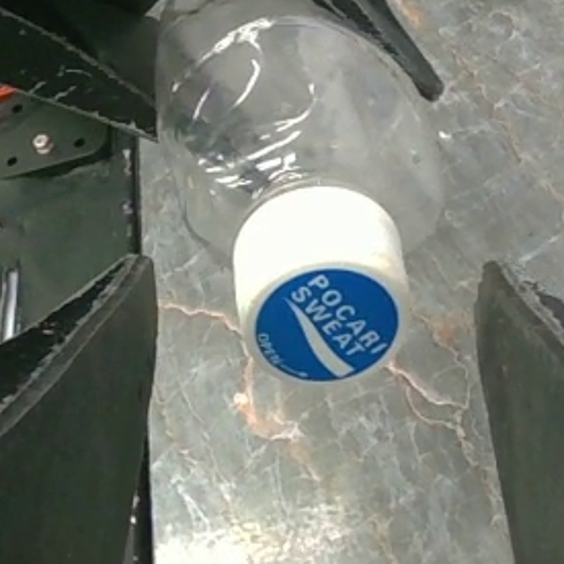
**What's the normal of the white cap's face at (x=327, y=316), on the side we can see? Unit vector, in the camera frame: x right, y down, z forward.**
[0.05, 0.62, -0.78]

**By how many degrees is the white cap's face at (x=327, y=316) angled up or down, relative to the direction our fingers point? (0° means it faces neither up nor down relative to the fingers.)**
up by 19 deg

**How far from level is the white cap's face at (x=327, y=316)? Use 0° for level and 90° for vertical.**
70 deg

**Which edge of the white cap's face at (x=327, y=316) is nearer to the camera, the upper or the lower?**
the upper edge

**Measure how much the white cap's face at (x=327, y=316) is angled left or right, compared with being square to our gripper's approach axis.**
right by 6 deg

